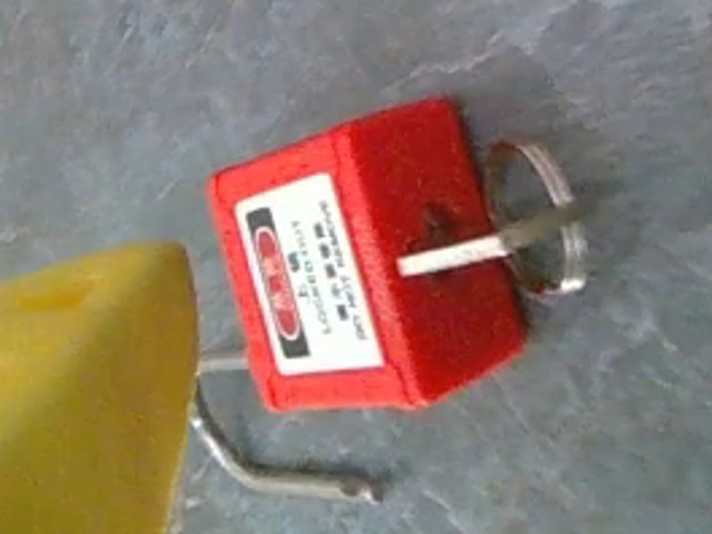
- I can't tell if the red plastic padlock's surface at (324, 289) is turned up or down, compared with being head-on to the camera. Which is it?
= Down.
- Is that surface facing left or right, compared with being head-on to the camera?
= Left.
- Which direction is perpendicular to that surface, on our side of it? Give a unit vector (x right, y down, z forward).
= (-0.79, 0.29, -0.54)
